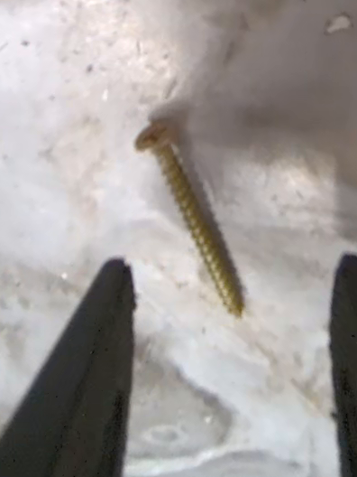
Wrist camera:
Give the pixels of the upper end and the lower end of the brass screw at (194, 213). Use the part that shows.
(150, 123) and (243, 313)
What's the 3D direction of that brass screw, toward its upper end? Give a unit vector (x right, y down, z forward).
x=-0.43, y=-0.73, z=-0.53
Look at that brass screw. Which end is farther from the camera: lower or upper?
lower
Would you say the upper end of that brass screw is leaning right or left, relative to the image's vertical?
left
